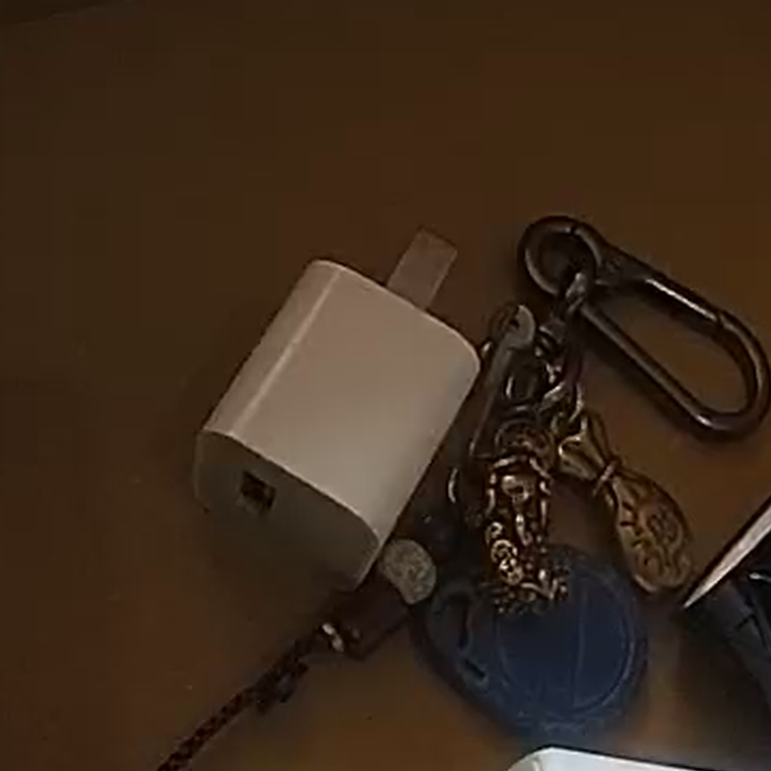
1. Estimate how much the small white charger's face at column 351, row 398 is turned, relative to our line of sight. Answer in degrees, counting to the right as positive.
12
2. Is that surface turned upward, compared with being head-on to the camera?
yes
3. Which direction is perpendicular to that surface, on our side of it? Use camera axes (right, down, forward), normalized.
[0.21, -0.41, -0.89]
